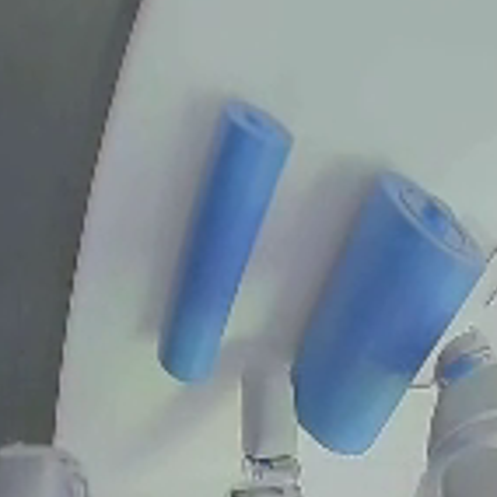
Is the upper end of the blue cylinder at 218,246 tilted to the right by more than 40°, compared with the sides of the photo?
no
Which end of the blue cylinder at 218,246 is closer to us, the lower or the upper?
upper
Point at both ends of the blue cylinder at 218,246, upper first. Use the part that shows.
264,113 and 179,379
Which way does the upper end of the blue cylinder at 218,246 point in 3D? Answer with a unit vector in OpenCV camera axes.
x=0.36, y=-0.83, z=-0.44
